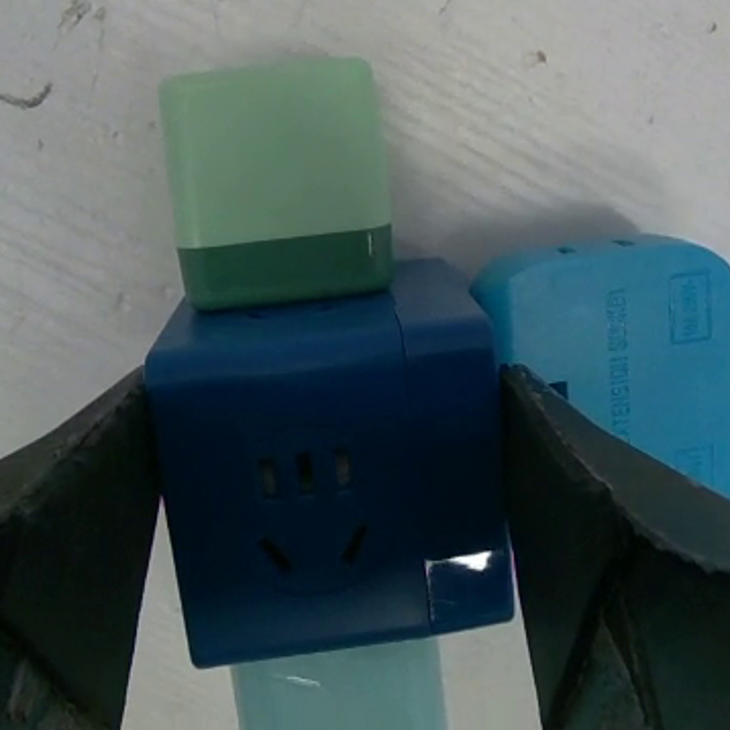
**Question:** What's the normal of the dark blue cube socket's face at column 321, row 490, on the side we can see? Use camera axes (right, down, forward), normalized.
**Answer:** x=0.03, y=0.33, z=-0.94

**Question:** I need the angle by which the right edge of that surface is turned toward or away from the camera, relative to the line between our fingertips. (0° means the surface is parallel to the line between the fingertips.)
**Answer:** away from the camera by 2°

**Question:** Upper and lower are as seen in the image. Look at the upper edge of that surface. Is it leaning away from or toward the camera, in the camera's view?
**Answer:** toward the camera

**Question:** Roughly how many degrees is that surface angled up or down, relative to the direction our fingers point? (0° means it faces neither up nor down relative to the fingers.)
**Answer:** up by 38°

